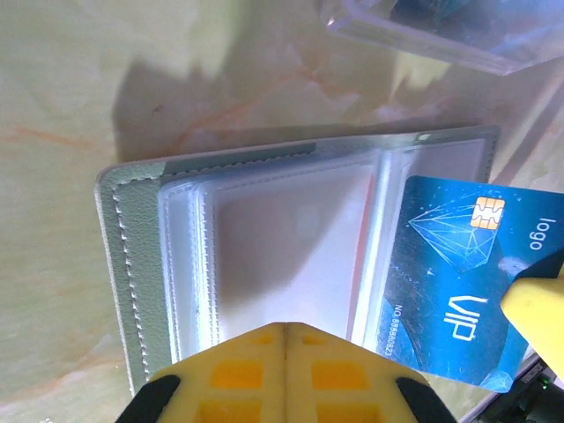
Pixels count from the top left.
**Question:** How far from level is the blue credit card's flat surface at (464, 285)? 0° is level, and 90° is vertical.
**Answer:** 52°

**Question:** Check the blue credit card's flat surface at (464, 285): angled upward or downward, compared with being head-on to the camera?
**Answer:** down

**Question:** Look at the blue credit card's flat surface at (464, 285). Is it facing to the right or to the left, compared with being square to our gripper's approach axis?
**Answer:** left

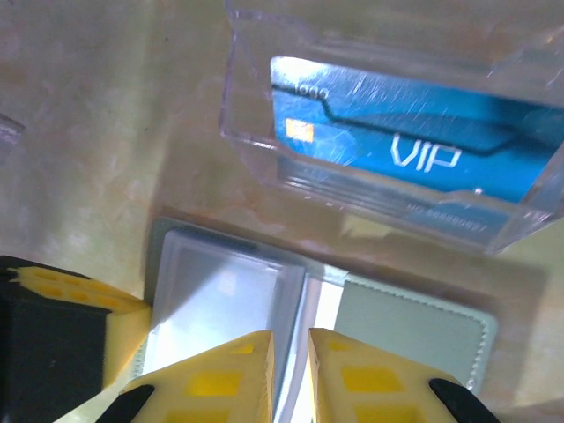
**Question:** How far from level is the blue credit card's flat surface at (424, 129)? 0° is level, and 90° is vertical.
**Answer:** 40°

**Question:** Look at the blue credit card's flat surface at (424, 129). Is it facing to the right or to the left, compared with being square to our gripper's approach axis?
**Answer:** left

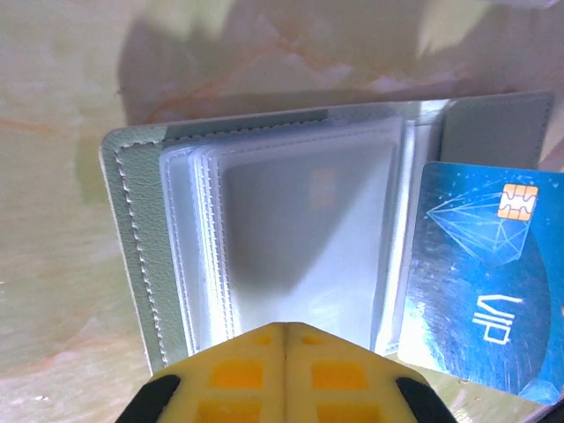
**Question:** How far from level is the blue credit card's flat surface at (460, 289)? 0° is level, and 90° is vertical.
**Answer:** 65°

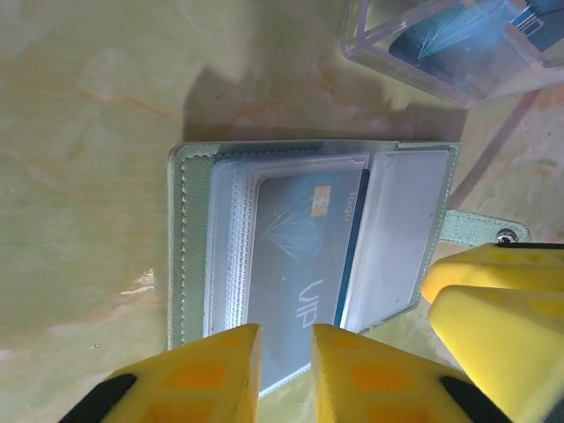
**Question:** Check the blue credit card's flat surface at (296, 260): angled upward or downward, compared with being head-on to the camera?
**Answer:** down

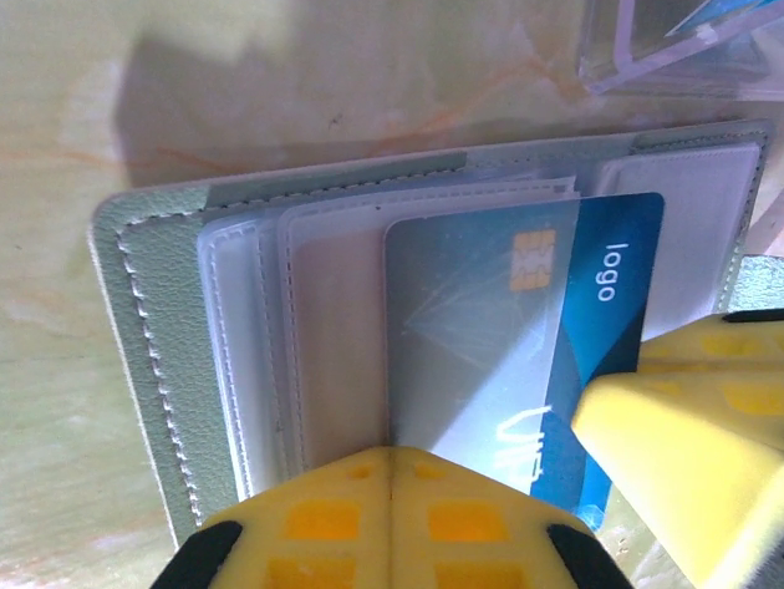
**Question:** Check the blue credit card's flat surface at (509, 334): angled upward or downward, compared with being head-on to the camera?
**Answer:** down

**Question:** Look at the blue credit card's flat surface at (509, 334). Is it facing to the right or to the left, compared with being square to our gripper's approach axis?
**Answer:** right

